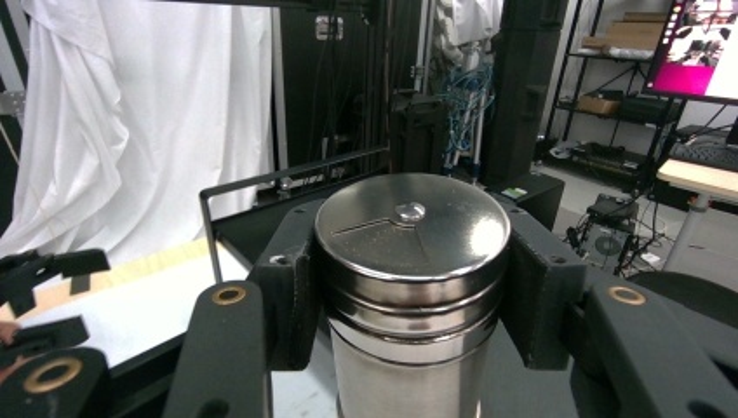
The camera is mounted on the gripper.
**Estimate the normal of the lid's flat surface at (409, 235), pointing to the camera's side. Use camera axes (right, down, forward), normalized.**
[-0.02, -0.86, -0.52]

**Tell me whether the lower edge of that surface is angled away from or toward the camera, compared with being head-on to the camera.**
Toward the camera.

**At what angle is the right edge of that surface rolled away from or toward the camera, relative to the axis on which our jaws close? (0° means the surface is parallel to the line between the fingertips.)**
2° toward the camera.

